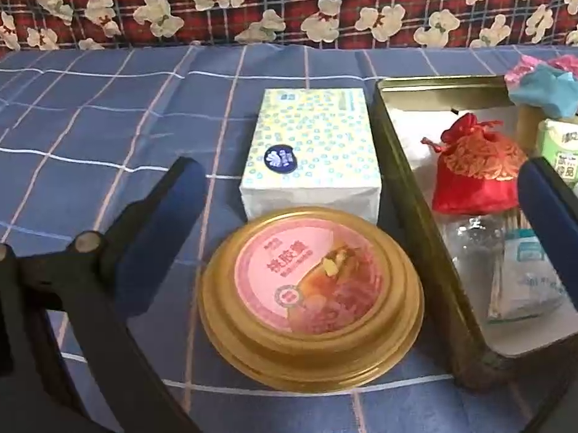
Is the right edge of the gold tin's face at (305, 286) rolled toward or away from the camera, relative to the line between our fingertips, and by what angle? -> Away by 2°
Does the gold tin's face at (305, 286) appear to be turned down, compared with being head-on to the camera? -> No
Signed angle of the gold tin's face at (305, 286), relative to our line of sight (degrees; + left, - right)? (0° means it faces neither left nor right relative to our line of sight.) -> 3
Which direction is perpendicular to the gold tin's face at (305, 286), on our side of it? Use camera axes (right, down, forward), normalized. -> (-0.06, -0.66, -0.75)
